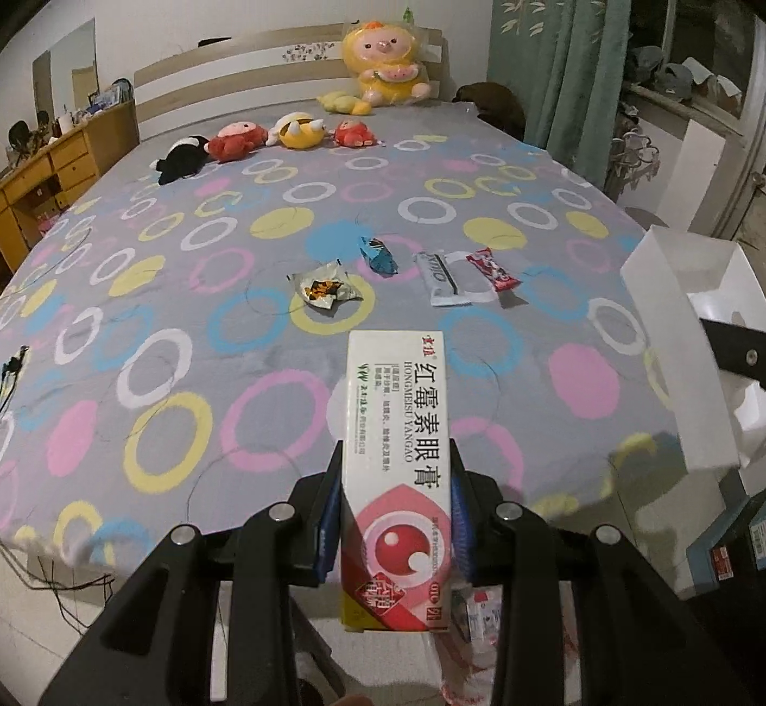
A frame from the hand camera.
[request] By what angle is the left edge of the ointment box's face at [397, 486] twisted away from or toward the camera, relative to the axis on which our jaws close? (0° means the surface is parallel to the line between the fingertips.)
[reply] 0°
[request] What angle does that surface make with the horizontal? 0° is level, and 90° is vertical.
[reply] 13°
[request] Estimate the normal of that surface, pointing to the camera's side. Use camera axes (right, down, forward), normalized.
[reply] (-0.01, -0.44, -0.90)
